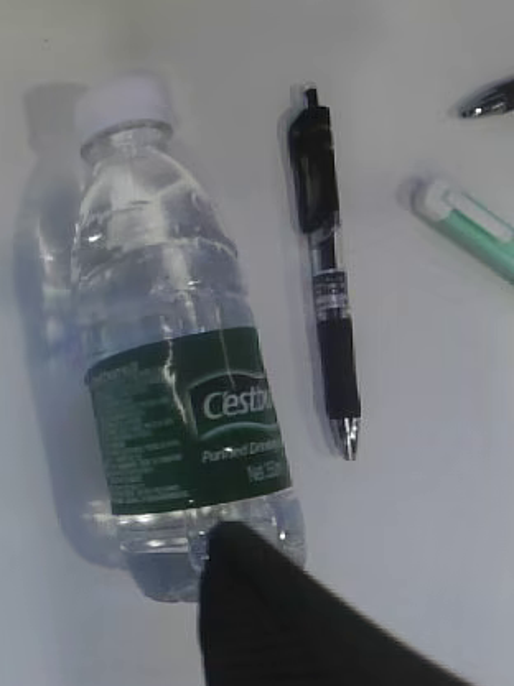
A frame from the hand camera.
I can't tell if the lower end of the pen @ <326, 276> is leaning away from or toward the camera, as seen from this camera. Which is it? Toward.
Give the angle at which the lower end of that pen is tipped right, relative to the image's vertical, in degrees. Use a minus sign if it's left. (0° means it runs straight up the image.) 7
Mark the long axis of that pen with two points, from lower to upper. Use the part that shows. <350, 459> and <302, 87>
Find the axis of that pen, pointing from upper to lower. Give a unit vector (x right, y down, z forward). [0.12, 0.99, -0.11]
